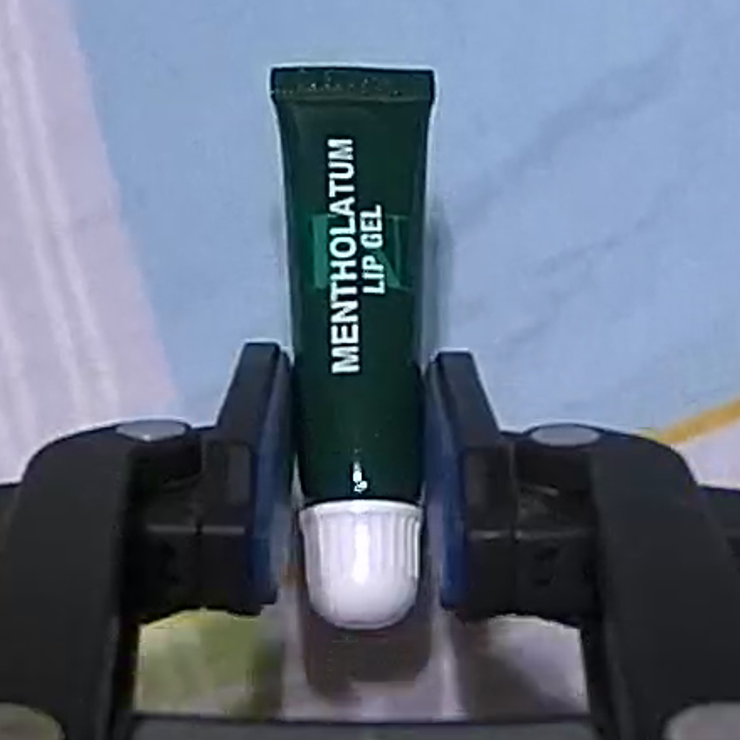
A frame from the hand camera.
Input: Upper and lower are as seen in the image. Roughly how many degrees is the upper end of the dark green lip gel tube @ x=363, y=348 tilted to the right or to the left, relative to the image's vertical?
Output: 2 degrees to the left.
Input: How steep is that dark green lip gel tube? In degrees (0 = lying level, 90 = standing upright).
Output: 2 degrees.
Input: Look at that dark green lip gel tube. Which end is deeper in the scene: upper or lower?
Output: The upper end.
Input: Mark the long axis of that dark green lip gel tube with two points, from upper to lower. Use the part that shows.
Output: x=355, y=65 and x=372, y=629
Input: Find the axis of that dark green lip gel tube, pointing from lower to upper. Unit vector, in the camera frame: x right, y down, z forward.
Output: [-0.03, -0.96, 0.27]
